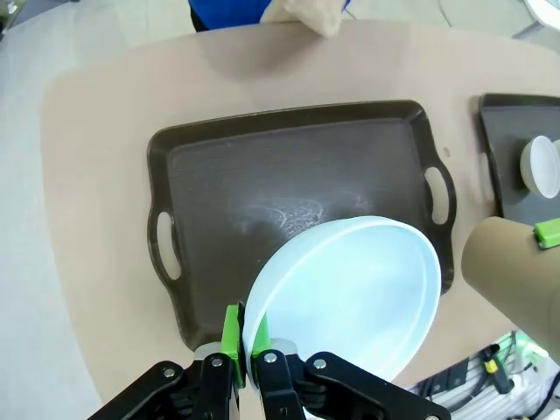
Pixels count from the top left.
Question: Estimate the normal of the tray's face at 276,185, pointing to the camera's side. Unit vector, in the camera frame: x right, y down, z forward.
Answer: [0.14, -0.04, -0.99]

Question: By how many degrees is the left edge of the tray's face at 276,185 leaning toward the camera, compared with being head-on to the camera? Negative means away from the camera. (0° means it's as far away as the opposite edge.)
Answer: 8

